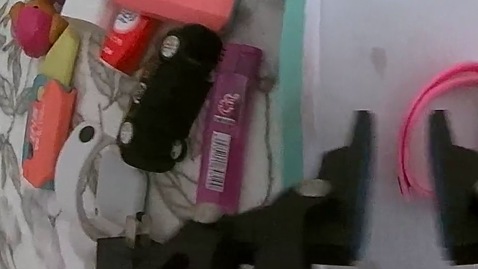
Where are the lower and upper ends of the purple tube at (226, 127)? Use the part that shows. (215, 212) and (242, 44)
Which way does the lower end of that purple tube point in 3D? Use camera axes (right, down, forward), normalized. [-0.18, 0.98, 0.02]
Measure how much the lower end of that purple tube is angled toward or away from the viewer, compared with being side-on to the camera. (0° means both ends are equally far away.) 1° away
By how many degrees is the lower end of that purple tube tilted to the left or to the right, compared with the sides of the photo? 9° left
